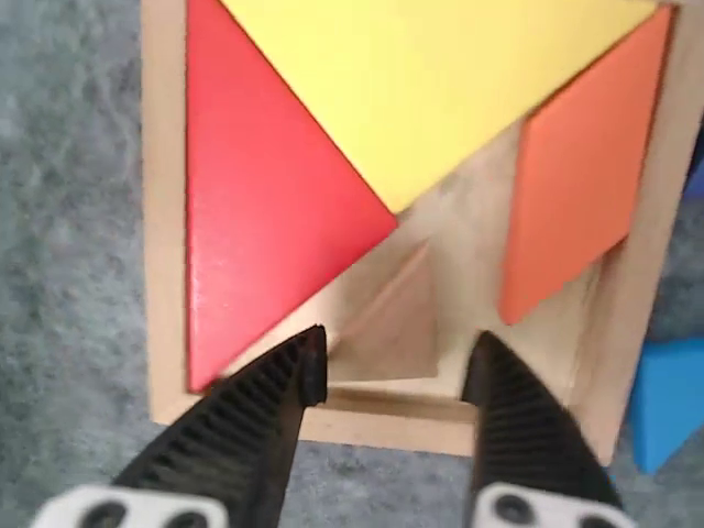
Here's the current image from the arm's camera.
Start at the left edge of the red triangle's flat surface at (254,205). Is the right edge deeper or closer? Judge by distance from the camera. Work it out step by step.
Normal (right, down, forward): x=-0.07, y=0.28, z=-0.96
Result: closer
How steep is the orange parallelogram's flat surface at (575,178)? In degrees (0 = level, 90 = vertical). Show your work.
Normal (right, down, forward): x=-0.10, y=0.28, z=-0.95
Up: x=-0.05, y=0.24, z=-0.97
Result: 3 deg
